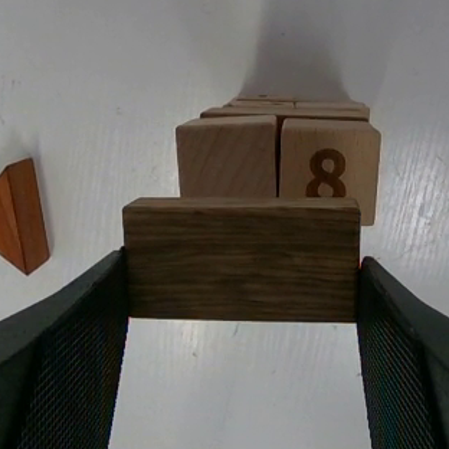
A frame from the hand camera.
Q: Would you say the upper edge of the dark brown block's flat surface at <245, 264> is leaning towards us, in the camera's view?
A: yes
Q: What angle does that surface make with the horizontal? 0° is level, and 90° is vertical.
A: 4 degrees
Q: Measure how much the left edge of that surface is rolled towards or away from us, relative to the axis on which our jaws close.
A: away by 2 degrees
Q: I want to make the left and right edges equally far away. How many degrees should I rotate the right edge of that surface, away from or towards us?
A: turn it away from us by 5 degrees
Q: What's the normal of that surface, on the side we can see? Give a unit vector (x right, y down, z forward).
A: (-0.12, 0.21, -0.97)
